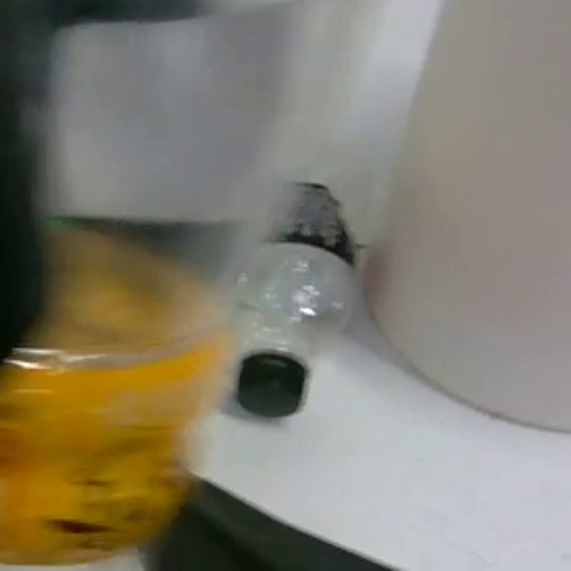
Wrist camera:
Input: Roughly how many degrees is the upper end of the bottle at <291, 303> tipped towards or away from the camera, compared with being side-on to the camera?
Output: 25° away
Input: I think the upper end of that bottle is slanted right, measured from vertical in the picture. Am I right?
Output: yes
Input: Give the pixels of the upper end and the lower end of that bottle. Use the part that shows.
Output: <329, 187> and <255, 414>
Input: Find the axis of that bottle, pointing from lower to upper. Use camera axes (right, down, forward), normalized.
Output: (0.26, -0.87, 0.42)
